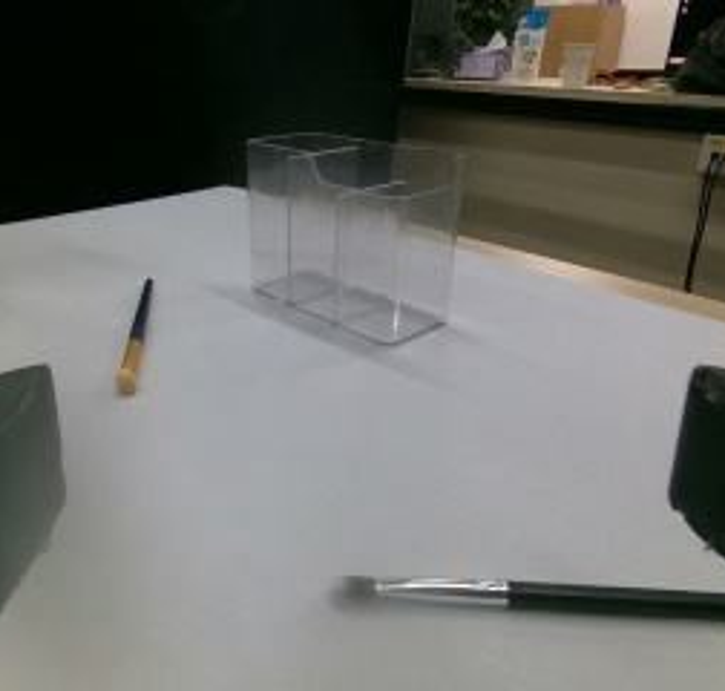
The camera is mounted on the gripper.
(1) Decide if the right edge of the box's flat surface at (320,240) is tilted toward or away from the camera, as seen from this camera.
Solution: toward the camera
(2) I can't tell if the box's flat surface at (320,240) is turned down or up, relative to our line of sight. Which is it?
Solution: down
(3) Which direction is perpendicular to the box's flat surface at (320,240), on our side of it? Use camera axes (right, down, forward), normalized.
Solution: [-0.67, 0.31, -0.67]
